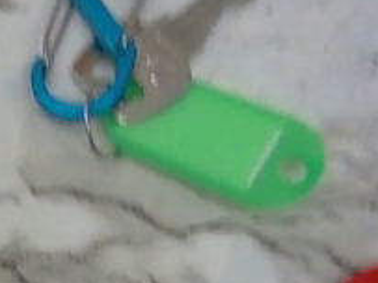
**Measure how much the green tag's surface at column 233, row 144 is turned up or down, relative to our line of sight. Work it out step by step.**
Normal (right, down, forward): (0.19, -0.35, -0.92)
Result: Up by 21°.

